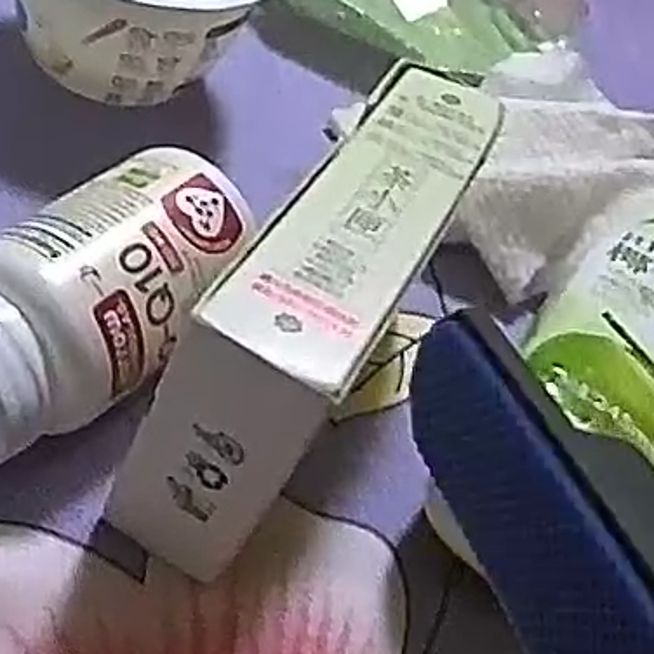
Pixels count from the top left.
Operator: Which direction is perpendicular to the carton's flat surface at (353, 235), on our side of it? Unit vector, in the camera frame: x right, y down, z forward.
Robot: [0.27, -0.69, -0.67]
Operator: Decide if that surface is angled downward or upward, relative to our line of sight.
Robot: Upward.
